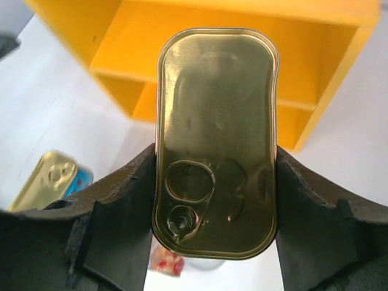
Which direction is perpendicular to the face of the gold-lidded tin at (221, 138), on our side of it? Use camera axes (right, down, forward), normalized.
(-0.17, -0.03, -0.98)
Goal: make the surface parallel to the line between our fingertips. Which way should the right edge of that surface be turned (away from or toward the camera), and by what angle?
Turn it away from the camera by 6°.
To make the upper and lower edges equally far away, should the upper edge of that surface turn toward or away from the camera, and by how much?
Turn it toward the camera by 3°.
